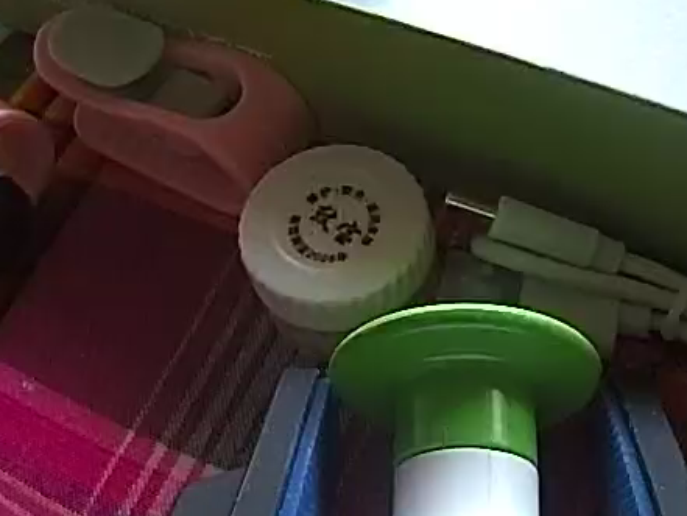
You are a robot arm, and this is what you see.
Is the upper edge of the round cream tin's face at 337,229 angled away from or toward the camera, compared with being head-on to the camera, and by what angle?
Away from the camera by 33°
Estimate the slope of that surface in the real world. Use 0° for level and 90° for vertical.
3°
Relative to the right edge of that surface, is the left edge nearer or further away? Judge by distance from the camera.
Further away
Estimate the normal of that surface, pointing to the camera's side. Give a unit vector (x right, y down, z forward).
[-0.19, -0.51, -0.84]
